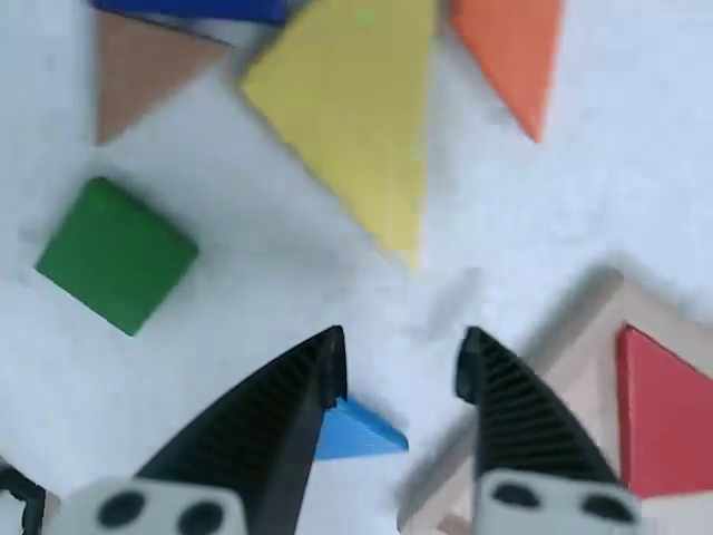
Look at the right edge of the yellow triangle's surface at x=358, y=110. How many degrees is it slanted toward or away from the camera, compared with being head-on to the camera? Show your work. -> Normal (right, down, forward): (-0.05, 0.46, -0.89)
Result: toward by 3 deg
